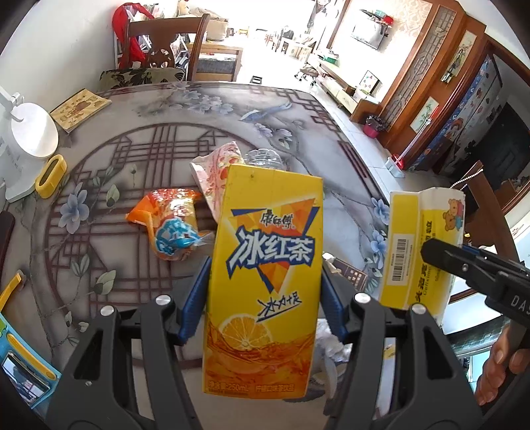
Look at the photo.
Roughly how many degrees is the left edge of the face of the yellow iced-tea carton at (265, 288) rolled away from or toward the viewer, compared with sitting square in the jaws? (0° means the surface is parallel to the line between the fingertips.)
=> Toward the viewer by 6°
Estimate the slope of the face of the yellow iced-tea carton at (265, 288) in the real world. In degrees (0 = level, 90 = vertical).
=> 17°
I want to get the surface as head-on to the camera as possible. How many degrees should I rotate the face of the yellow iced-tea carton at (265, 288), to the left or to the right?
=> Turn it to the left by 8°
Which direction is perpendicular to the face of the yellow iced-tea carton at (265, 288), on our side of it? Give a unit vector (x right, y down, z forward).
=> [0.13, -0.28, -0.95]
